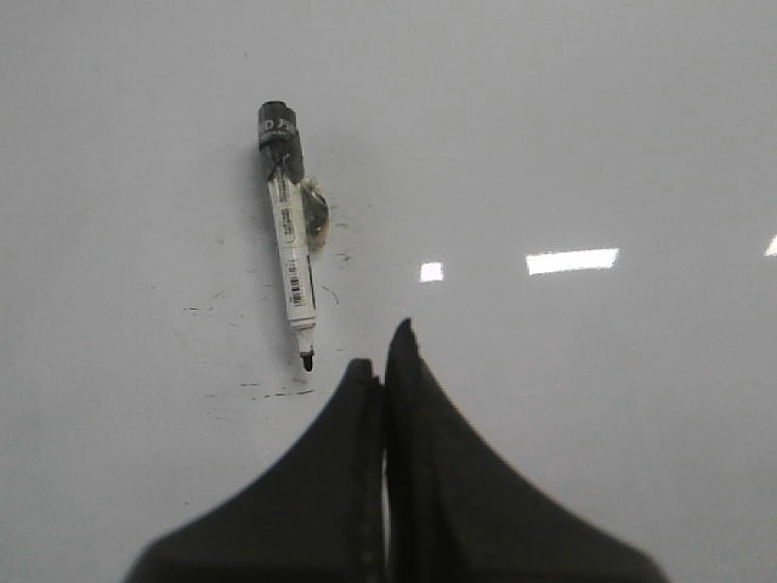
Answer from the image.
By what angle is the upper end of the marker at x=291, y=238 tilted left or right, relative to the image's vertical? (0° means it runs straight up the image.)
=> 7° left.
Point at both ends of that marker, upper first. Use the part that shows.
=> x=273, y=101 and x=308, y=371
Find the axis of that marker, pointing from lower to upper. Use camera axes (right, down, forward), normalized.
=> [-0.14, -0.99, 0.01]
